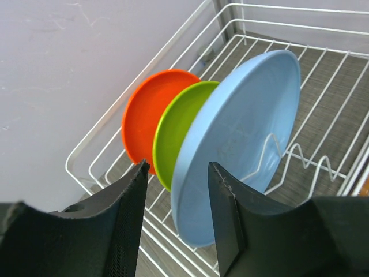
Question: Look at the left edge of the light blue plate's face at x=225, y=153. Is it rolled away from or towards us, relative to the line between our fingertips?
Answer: towards

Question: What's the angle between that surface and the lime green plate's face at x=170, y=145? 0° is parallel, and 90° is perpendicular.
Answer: 10°

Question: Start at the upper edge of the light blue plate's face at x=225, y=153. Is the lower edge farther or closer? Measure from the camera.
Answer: farther

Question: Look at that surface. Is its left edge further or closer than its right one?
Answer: closer

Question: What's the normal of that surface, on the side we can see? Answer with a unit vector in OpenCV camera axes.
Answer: x=0.74, y=0.34, z=-0.58

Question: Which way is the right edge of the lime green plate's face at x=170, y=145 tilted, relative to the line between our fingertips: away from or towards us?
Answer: away

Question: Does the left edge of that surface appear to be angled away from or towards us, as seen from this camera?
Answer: towards

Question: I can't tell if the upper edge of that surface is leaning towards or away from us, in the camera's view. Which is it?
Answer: towards

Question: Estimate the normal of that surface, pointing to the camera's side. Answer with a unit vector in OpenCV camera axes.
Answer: x=0.68, y=0.22, z=-0.70

